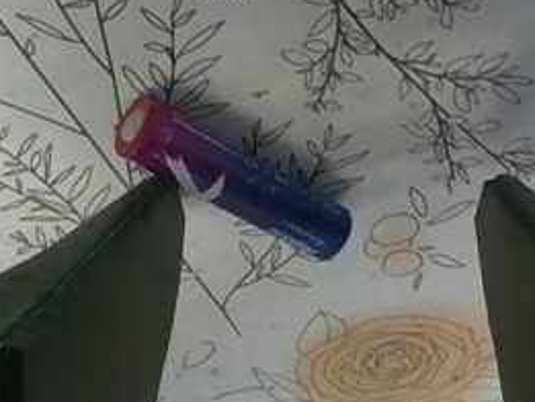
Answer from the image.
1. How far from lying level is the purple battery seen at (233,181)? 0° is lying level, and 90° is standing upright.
4°
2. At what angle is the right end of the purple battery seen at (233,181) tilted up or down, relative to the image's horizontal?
down by 29°
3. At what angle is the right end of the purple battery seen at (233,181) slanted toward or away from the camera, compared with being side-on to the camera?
away from the camera by 25°
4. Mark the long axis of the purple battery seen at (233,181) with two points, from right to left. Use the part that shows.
(344,243) and (121,118)
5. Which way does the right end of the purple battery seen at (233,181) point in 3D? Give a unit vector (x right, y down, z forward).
[0.78, 0.44, 0.45]
